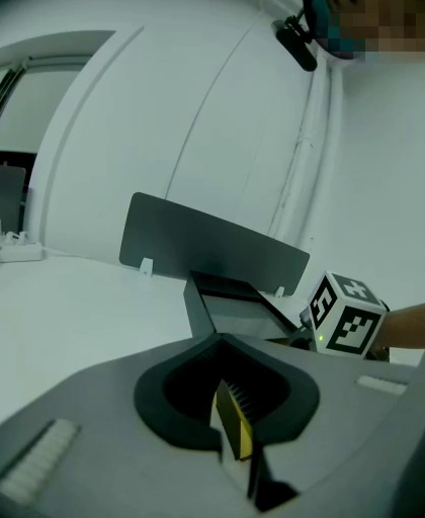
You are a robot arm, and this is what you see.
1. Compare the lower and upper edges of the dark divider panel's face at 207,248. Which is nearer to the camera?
upper
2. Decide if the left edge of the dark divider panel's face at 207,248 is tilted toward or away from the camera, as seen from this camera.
toward
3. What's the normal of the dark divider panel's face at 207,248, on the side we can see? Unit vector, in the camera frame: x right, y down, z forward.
x=0.28, y=0.31, z=-0.91
